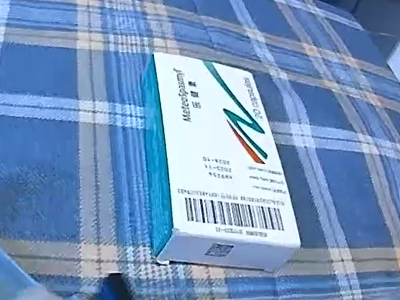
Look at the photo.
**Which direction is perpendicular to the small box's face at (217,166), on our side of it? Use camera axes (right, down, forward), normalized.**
x=0.37, y=-0.63, z=-0.68

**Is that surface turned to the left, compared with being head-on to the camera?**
no

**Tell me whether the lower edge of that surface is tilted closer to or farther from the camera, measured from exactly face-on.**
closer to the camera

